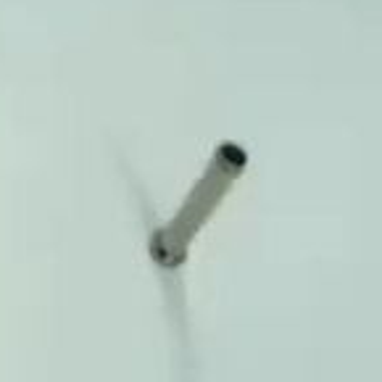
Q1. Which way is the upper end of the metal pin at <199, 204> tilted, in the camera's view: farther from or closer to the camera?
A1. closer to the camera

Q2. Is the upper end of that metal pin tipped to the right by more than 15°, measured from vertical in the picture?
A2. yes

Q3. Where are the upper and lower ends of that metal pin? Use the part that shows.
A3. <238, 146> and <157, 260>

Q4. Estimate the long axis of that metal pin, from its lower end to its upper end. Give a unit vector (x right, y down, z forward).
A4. [0.42, -0.58, -0.69]

